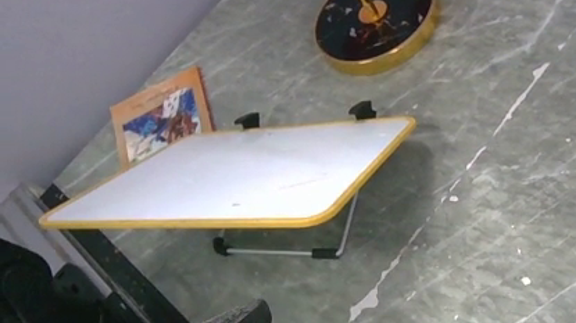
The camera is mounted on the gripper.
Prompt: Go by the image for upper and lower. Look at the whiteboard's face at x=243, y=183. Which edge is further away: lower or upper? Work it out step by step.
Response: Normal (right, down, forward): [-0.28, -0.91, -0.31]
Result: The upper edge.

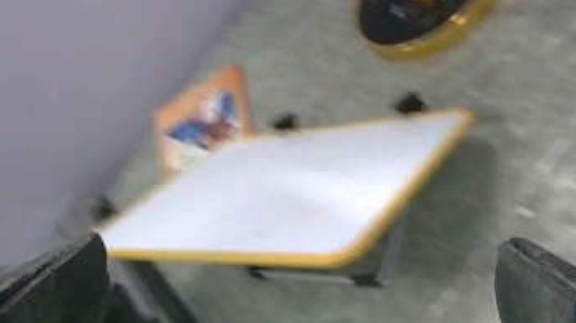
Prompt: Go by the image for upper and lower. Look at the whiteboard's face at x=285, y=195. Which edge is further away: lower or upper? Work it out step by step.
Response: Normal (right, down, forward): [-0.36, -0.88, -0.31]
Result: The upper edge.

